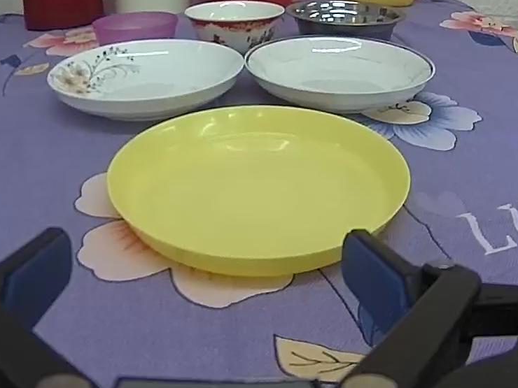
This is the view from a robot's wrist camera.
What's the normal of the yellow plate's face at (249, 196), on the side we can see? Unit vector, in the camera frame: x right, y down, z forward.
[0.00, -0.85, -0.53]
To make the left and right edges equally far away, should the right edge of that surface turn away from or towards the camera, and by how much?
Turn it away from the camera by 1 degree
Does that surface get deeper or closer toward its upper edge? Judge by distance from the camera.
Deeper
